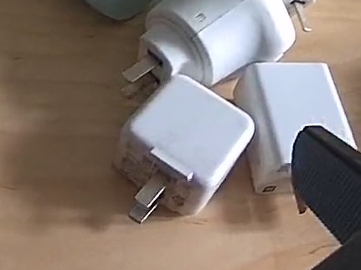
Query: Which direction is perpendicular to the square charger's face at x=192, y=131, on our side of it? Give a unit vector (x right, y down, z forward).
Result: (0.24, -0.53, -0.81)
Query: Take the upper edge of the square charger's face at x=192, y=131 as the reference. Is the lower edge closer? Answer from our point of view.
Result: yes
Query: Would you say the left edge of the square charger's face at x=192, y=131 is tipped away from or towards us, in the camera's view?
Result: towards us
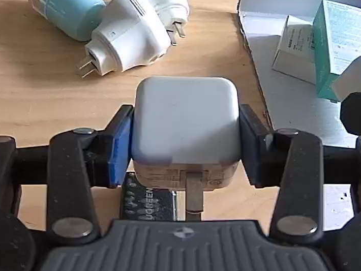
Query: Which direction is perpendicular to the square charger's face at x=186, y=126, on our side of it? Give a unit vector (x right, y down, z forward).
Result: (-0.02, -0.51, -0.86)
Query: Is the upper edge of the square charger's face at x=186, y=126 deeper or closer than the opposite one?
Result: deeper
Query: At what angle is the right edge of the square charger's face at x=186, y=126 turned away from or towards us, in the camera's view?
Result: 0°
